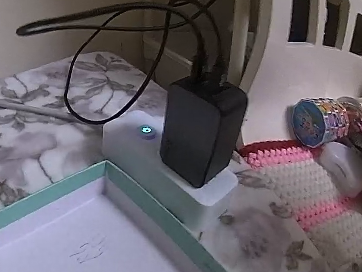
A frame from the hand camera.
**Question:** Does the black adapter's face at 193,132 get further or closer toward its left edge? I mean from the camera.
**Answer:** Further

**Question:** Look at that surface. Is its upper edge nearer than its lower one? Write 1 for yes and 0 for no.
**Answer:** 1

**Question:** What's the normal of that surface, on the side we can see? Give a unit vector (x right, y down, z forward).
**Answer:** (-0.59, 0.38, -0.71)

